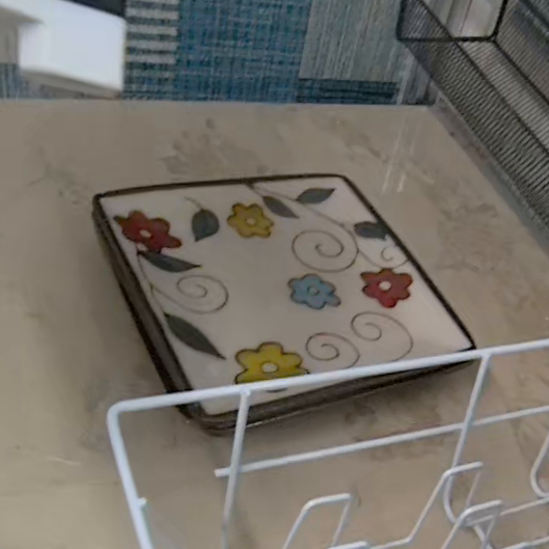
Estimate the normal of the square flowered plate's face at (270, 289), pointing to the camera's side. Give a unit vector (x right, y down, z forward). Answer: x=0.17, y=-0.77, z=-0.62
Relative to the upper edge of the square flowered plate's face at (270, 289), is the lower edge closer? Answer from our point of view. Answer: yes
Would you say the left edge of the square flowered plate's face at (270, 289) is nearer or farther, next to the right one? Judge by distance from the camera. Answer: nearer
